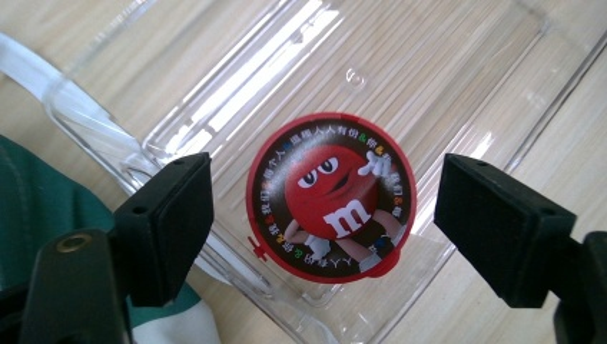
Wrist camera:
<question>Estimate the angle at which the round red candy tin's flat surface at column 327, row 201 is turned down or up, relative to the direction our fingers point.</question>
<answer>Up by 25 deg</answer>
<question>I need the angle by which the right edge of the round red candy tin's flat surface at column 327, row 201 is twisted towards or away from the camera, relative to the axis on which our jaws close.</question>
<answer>Away from the camera by 1 deg</answer>
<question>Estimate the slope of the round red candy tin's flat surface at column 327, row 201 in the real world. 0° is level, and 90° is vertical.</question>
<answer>1 deg</answer>
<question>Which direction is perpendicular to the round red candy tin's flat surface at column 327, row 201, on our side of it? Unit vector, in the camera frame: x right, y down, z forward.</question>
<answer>[0.02, -0.12, -0.99]</answer>
